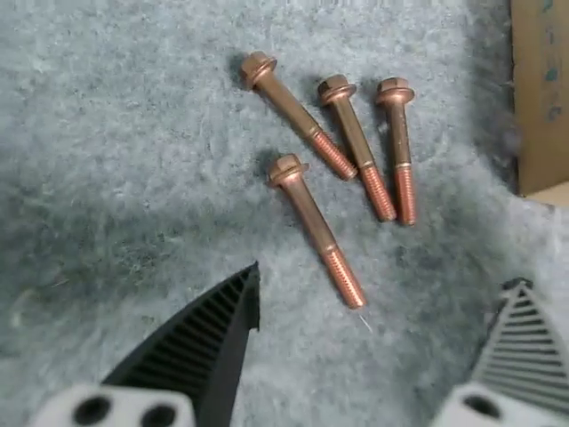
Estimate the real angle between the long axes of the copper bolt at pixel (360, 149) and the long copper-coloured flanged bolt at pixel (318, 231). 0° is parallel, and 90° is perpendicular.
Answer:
8 deg.
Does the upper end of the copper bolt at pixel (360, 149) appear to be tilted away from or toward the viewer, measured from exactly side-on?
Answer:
Away.
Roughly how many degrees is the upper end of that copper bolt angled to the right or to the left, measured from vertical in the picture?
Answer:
Left by 22 deg.
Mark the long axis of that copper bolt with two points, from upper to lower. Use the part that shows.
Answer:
(331, 76) and (389, 221)
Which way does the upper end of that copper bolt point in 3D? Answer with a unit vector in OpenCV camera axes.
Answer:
[-0.35, -0.93, 0.10]
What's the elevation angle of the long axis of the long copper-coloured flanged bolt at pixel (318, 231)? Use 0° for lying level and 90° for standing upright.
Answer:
3 deg.
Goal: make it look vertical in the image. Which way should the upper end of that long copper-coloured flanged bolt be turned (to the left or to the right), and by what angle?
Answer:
Turn it right by 28 deg.
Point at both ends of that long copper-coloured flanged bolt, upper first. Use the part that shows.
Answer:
(279, 158) and (360, 307)
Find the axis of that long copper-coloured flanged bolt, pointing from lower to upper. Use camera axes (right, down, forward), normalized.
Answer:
[-0.47, -0.88, 0.07]
